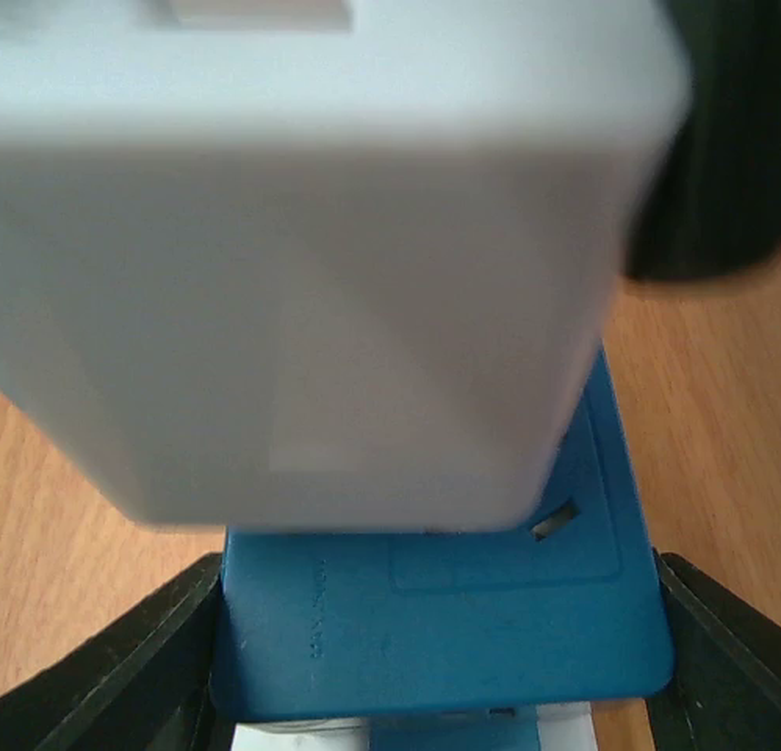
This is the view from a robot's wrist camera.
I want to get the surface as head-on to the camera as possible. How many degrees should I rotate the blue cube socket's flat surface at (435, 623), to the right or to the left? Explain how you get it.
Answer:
Normal (right, down, forward): (-0.08, -0.46, -0.88)
Result: turn it 1° to the right
